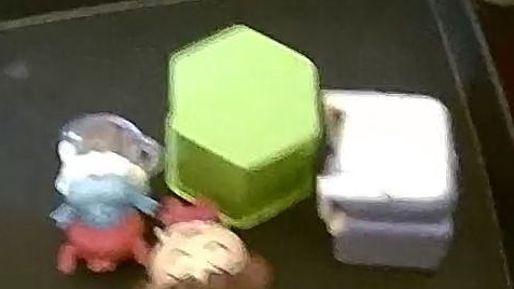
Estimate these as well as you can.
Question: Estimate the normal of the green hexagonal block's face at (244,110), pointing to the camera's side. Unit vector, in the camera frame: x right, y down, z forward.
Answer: (0.07, -0.43, -0.90)

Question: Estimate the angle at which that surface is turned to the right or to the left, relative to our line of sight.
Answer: right by 3°

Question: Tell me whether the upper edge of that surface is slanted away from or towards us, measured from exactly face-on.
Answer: away

